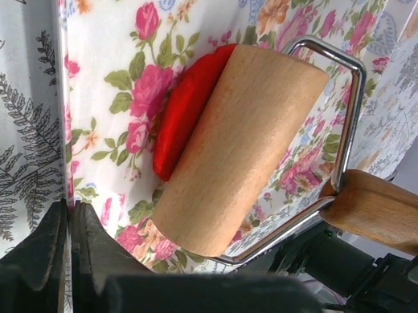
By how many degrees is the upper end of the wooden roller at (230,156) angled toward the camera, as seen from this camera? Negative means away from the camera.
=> 13
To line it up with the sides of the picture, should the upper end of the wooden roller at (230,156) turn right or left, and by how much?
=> turn it left by 28 deg
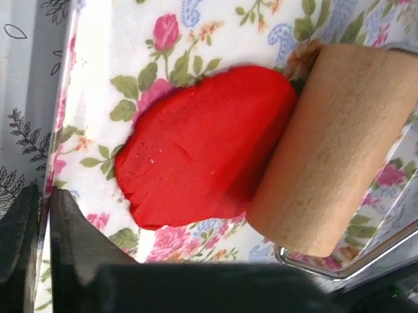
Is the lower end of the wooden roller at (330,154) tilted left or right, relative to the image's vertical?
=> left
